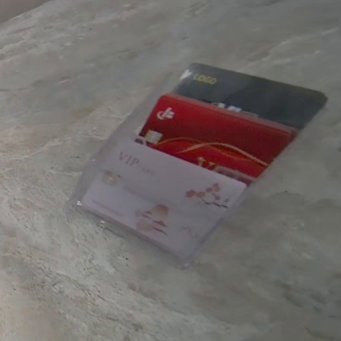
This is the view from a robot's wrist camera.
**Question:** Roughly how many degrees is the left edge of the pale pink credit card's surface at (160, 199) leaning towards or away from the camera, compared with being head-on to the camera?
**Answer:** Away by 8 degrees.

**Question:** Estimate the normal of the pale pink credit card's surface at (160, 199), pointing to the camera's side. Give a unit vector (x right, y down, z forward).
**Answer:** [-0.13, -0.10, -0.99]

